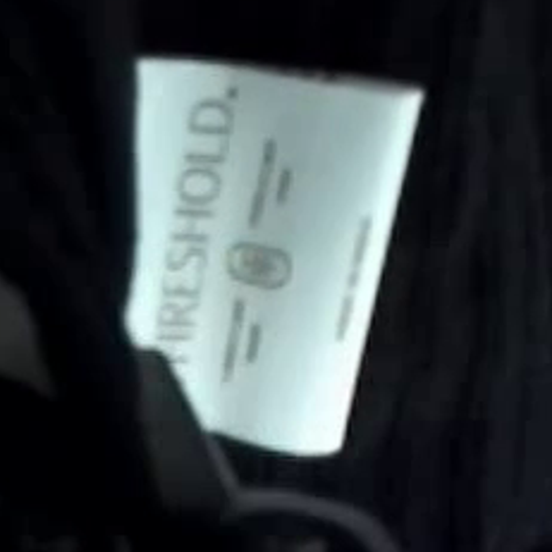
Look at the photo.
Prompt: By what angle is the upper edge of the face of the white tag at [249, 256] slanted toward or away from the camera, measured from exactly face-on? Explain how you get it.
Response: Normal (right, down, forward): (0.11, 0.39, -0.91)
Result: toward by 23 deg

